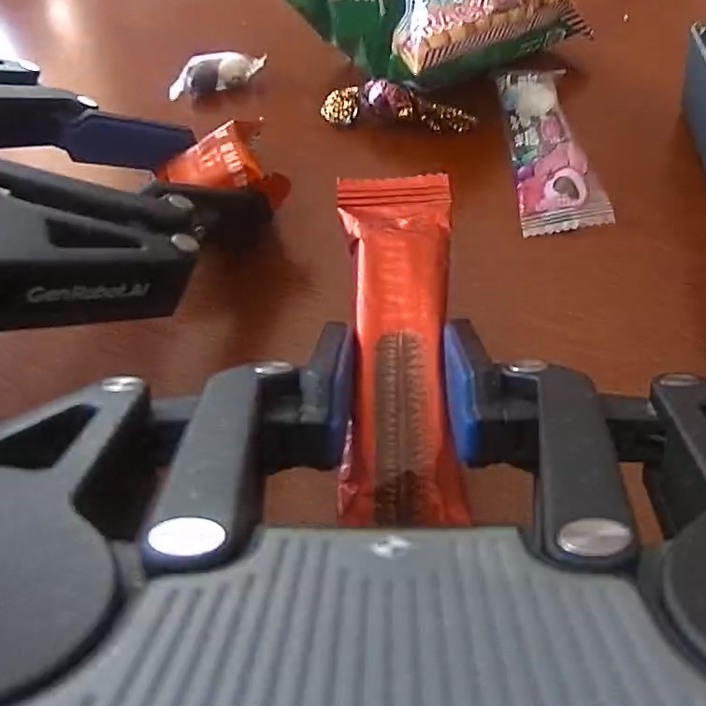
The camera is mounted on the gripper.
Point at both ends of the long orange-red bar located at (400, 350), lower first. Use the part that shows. (399, 526) and (400, 172)
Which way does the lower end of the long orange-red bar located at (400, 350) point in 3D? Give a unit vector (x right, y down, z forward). (-0.05, 0.83, -0.55)
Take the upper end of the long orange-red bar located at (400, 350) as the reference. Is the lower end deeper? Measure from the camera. no
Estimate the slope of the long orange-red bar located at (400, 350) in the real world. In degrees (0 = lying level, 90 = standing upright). 1 deg
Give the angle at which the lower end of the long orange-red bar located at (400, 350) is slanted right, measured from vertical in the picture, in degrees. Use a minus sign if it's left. 0
